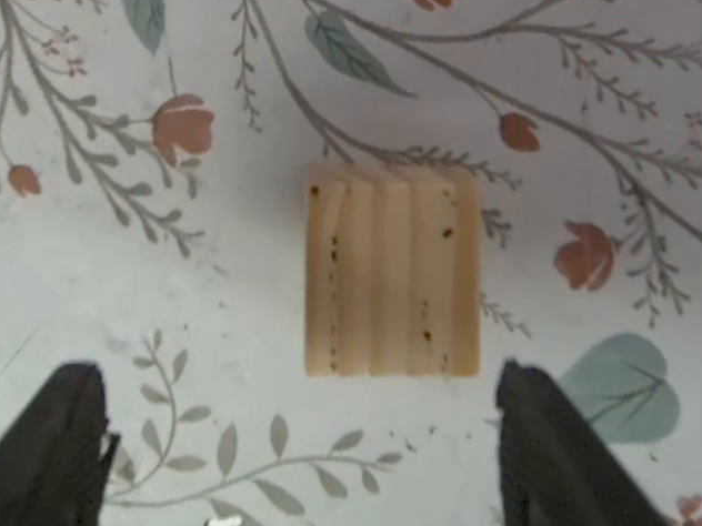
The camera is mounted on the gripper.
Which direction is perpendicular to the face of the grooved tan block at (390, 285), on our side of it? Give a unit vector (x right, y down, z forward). x=0.06, y=0.26, z=-0.96
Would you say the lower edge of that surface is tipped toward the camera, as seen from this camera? nope
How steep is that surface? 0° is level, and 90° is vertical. 3°
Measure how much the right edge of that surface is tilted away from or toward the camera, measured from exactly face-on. away by 6°
